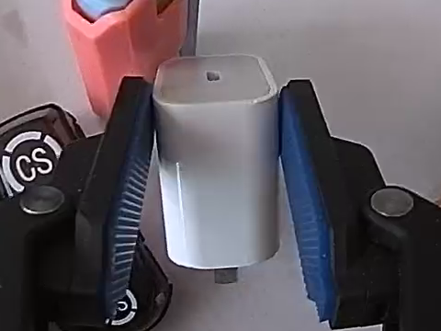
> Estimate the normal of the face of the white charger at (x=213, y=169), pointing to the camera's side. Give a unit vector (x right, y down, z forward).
[0.00, 0.56, -0.83]
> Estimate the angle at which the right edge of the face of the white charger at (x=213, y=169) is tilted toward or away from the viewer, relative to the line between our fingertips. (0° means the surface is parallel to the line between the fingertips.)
2 degrees toward
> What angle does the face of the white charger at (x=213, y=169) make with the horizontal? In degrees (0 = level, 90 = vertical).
51 degrees
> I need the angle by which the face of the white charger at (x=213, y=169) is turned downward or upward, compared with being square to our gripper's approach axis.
4 degrees up
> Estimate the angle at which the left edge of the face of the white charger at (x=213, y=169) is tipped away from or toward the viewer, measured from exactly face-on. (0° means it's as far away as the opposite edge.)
1 degree away
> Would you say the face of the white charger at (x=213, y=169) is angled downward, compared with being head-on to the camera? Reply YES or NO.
YES
